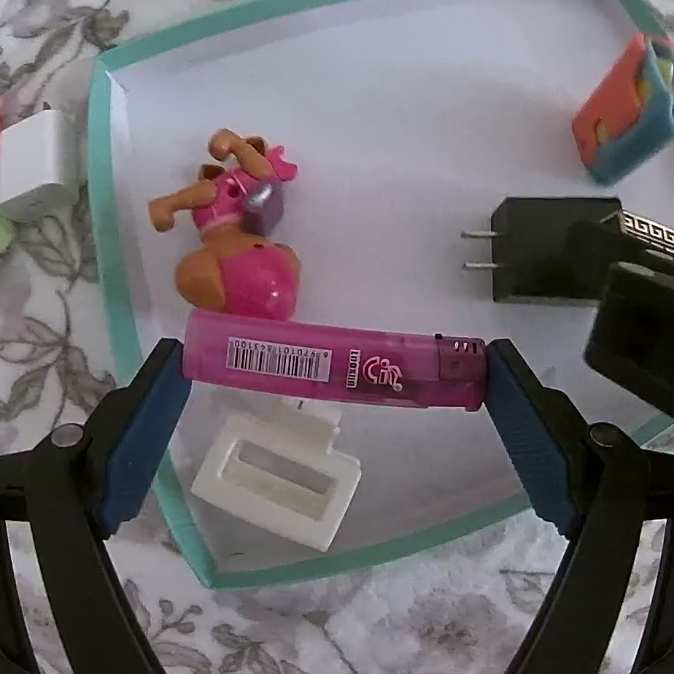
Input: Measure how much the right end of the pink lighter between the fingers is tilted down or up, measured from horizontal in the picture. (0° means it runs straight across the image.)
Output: 6 degrees down
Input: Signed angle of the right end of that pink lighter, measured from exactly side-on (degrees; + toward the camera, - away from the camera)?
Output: 0
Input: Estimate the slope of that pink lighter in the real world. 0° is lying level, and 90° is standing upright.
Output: 1 degree
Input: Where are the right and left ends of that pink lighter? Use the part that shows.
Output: 486,375 and 182,345
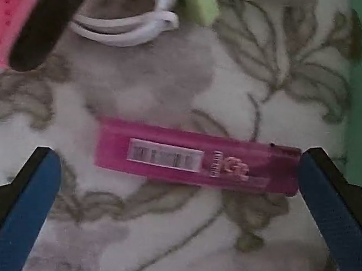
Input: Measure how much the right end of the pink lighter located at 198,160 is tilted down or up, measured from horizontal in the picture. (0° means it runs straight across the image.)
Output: 10 degrees down
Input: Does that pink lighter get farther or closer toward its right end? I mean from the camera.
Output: Farther
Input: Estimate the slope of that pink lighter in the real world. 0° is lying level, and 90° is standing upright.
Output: 1 degree
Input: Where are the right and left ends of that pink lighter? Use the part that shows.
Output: 299,175 and 97,139
